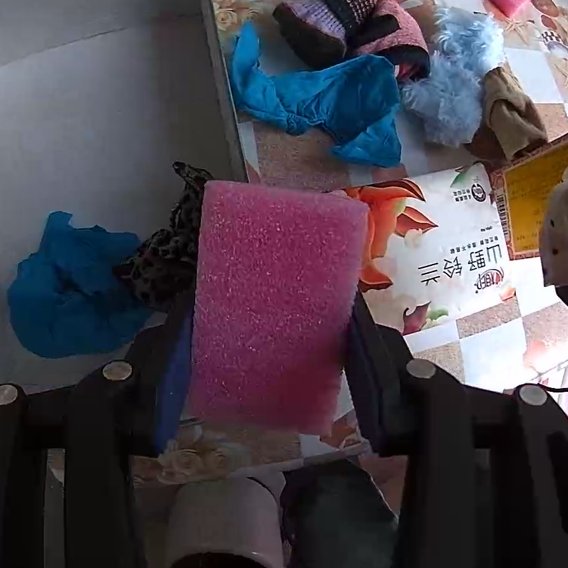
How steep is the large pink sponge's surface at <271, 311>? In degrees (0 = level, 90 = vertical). 11 degrees.
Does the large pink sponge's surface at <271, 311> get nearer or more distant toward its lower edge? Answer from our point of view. More distant.
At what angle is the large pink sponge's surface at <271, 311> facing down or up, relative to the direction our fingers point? Up by 17 degrees.
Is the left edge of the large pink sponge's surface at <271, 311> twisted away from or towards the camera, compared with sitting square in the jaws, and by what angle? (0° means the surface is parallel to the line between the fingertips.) Away by 2 degrees.
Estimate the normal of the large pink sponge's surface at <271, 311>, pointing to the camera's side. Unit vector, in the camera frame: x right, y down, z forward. [0.01, 0.19, -0.98]
